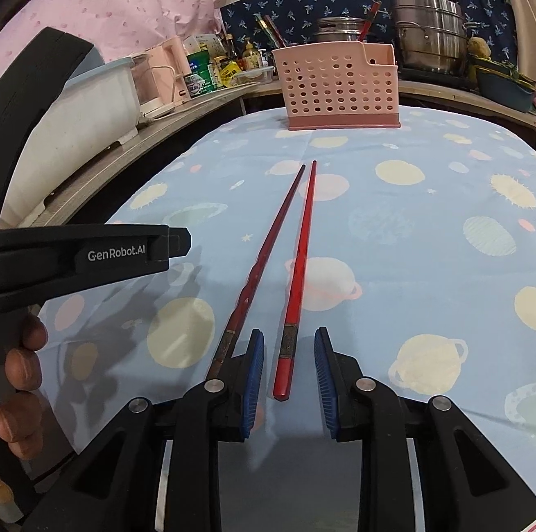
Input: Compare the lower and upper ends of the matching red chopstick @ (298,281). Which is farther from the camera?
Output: Upper
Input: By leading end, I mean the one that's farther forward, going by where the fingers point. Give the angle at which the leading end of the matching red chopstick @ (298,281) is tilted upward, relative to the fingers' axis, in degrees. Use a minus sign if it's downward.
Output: 35
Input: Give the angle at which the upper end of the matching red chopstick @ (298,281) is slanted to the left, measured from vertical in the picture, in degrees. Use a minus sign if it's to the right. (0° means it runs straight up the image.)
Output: -8
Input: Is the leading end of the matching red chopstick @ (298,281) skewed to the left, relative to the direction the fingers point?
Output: No
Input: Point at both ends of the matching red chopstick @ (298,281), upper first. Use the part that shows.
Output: (314,160) and (280,400)
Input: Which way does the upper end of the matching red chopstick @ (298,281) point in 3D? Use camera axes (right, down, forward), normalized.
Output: [0.19, -0.73, 0.65]
